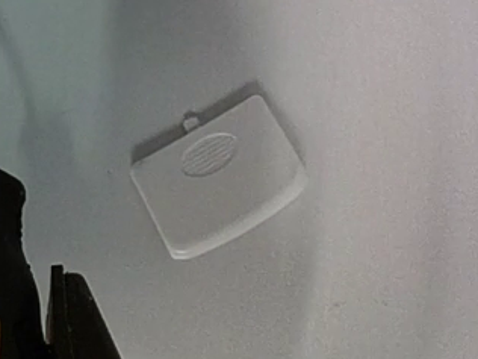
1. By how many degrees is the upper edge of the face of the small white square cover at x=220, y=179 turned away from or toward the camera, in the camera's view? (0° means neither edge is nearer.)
3 deg away
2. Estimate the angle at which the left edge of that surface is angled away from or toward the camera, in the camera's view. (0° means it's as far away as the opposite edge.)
6 deg toward
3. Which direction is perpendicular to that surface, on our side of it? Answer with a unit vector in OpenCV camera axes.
x=0.14, y=-0.04, z=-0.99
